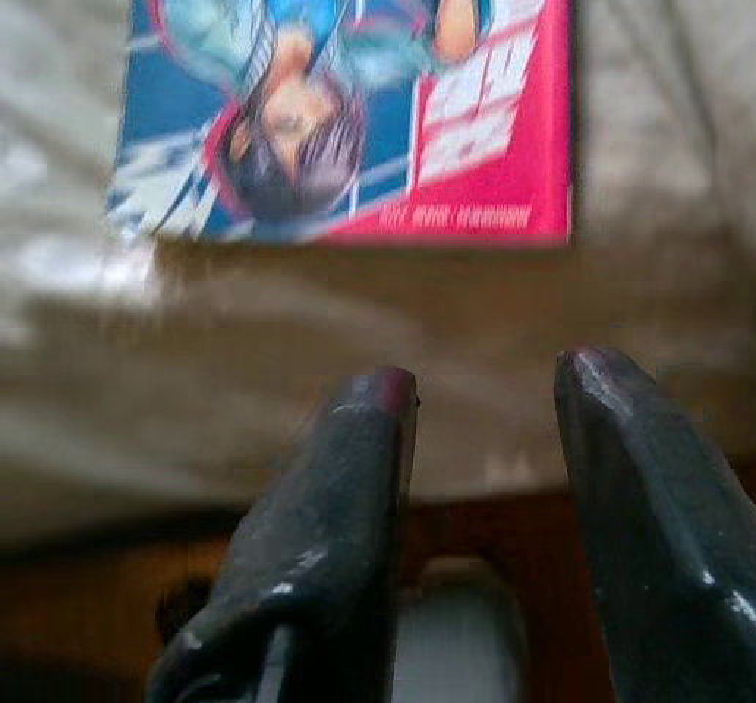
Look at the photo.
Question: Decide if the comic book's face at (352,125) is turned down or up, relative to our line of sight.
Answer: Up.

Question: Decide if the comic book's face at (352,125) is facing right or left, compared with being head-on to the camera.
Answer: Left.

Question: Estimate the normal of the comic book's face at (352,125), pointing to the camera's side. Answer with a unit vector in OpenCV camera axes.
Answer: x=-0.22, y=-0.08, z=-0.97

